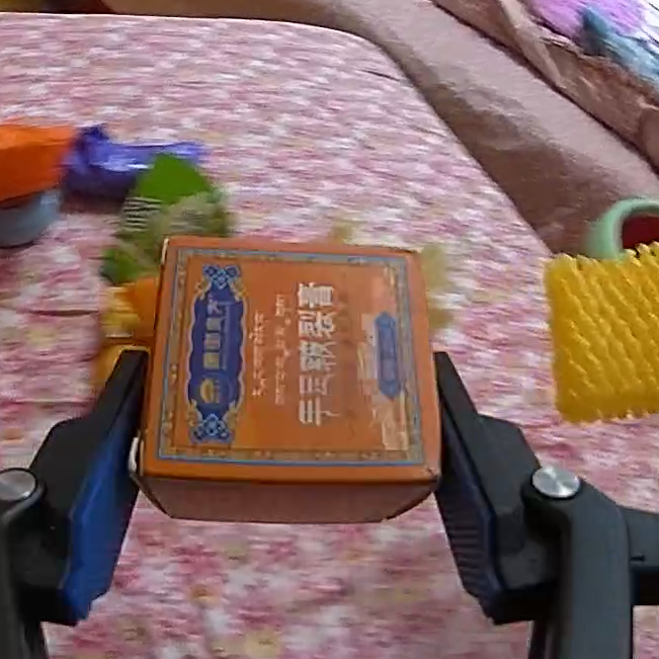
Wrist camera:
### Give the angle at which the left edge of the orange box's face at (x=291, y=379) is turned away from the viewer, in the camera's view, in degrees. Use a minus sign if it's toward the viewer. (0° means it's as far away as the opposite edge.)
-2

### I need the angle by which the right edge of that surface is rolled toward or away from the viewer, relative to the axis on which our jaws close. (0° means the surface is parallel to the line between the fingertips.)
2° away from the viewer

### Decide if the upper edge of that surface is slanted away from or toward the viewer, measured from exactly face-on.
Away from the viewer

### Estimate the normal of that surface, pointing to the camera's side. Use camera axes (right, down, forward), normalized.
(0.09, -0.42, -0.90)

